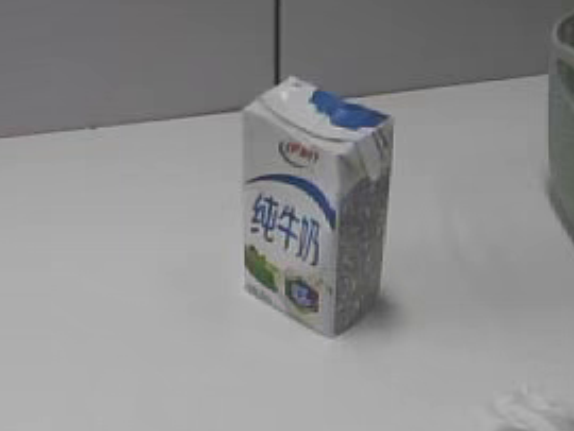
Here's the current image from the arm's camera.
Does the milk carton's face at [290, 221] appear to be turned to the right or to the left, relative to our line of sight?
left
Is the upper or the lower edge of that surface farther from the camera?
lower
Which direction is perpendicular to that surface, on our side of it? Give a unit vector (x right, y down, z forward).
[-0.70, 0.38, -0.61]
